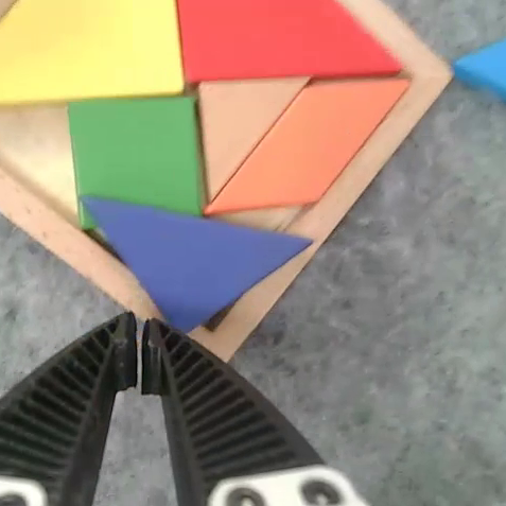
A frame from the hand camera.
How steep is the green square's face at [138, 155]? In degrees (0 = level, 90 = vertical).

3 deg.

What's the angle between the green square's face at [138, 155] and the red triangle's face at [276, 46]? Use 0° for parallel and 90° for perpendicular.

3 deg.

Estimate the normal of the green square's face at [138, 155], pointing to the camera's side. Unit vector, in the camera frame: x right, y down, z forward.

x=0.28, y=0.08, z=-0.96

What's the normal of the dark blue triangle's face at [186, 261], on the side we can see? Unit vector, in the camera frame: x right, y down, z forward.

x=0.30, y=0.03, z=-0.95

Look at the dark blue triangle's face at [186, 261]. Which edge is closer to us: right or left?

Left.

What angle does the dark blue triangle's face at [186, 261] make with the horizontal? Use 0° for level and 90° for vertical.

3 deg.

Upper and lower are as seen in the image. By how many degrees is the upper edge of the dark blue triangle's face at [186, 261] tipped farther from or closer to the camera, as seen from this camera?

Closer by 3 deg.

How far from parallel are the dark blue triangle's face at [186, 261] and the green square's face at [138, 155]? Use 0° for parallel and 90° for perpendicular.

3 deg.

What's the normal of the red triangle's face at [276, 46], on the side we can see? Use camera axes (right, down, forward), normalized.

x=0.32, y=0.07, z=-0.94

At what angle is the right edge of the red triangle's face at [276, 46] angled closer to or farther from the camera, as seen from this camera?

Farther by 22 deg.

